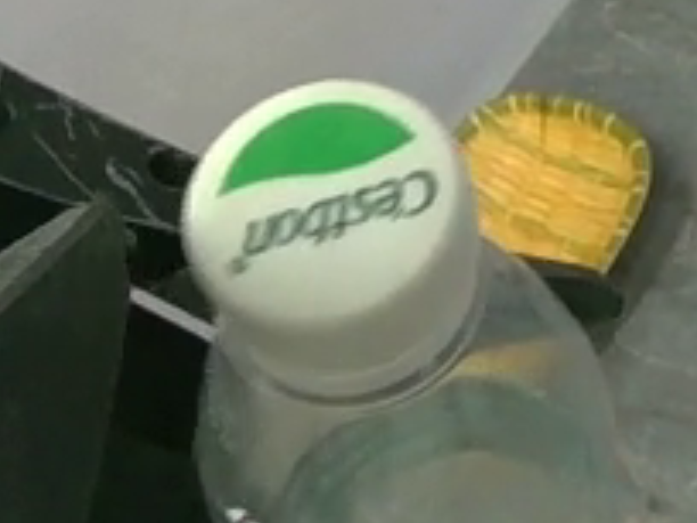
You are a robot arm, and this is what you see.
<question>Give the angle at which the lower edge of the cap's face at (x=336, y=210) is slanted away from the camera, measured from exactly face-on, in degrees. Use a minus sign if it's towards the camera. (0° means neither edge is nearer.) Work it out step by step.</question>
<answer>Normal (right, down, forward): (-0.18, -0.35, -0.92)
Result: -23</answer>
